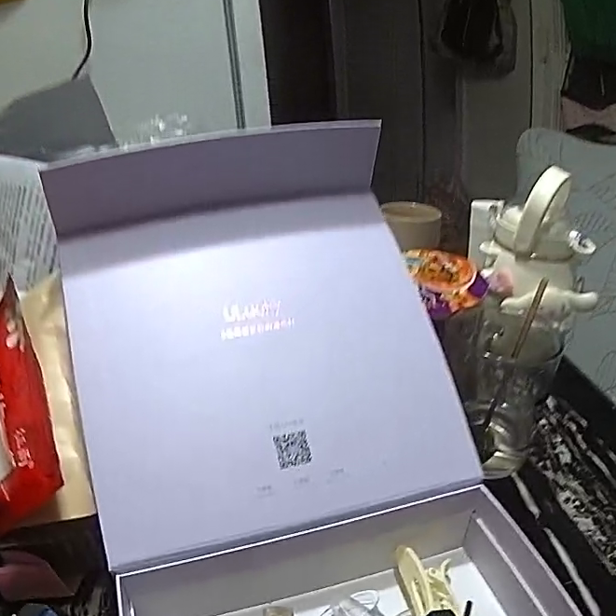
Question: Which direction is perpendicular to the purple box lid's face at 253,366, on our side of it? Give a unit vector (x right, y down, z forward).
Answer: [0.17, -0.49, -0.85]

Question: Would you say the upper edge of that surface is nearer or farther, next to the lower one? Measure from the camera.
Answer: farther

